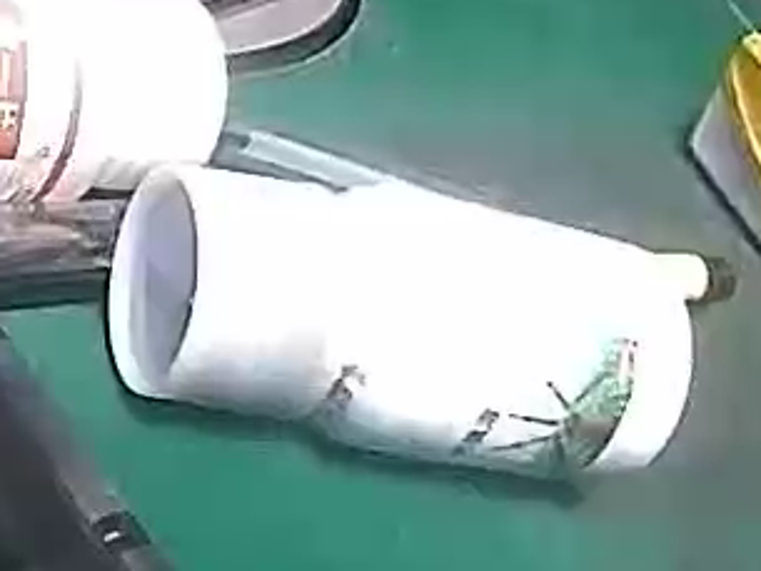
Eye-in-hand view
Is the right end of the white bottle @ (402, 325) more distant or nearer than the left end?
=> More distant
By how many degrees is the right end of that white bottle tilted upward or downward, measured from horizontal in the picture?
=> Down by 12 degrees
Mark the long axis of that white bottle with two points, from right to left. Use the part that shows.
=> (688, 389) and (110, 269)
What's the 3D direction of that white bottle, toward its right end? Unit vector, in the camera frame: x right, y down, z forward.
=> (0.87, 0.16, 0.46)
